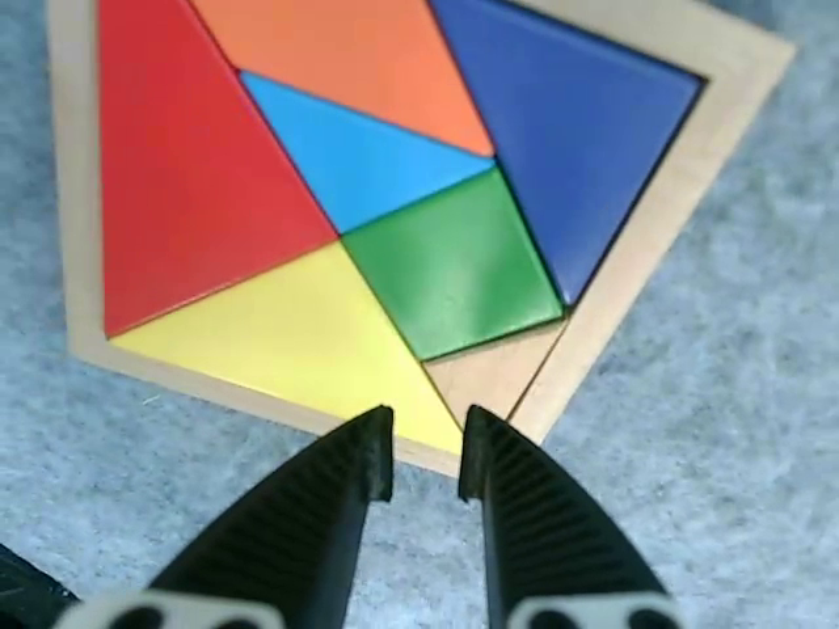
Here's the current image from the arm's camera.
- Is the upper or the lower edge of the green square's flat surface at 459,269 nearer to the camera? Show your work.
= Normal (right, down, forward): x=-0.12, y=0.57, z=-0.81
Result: upper
